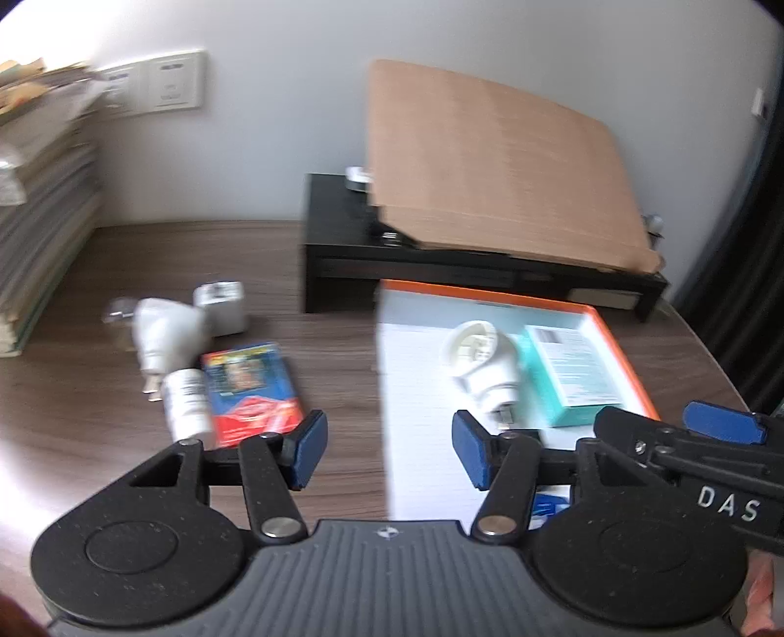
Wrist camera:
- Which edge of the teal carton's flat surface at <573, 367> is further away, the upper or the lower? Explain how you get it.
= Normal (right, down, forward): [0.17, -0.75, -0.64]
Result: upper
